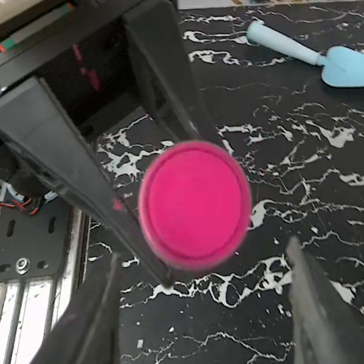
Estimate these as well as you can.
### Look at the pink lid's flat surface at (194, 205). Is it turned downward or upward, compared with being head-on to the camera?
up

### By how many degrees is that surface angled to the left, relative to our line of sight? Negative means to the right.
3

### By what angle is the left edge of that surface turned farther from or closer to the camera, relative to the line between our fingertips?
farther by 1 deg

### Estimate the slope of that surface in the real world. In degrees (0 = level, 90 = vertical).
15 deg

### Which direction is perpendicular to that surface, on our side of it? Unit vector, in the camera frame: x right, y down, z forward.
x=-0.07, y=-0.20, z=-0.98

